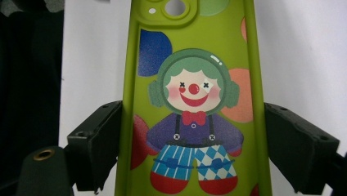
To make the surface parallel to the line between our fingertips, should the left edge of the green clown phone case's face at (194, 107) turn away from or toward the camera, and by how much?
Turn it 1 degree toward the camera.
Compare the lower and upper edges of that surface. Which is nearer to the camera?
Lower.
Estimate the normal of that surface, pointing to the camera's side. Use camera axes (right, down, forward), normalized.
x=0.00, y=-0.23, z=-0.97
